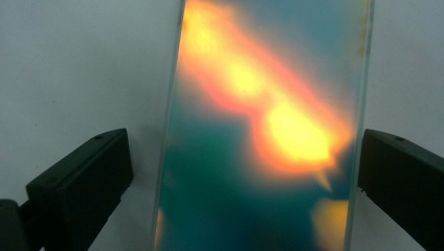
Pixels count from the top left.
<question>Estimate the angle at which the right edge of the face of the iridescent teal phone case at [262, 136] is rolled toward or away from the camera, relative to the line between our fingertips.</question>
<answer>toward by 1 degree</answer>
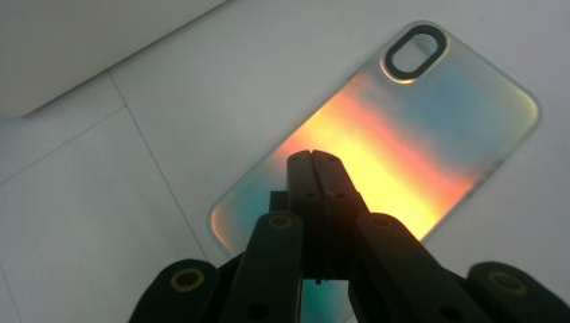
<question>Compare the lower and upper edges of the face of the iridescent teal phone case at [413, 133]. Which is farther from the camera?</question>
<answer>upper</answer>
